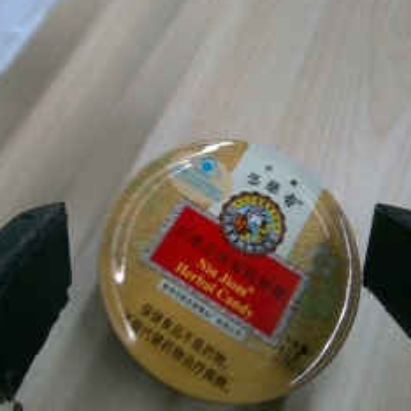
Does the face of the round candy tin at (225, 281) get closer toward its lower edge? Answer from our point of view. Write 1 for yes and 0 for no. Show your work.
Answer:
Normal (right, down, forward): (0.13, -0.33, -0.94)
Result: 1
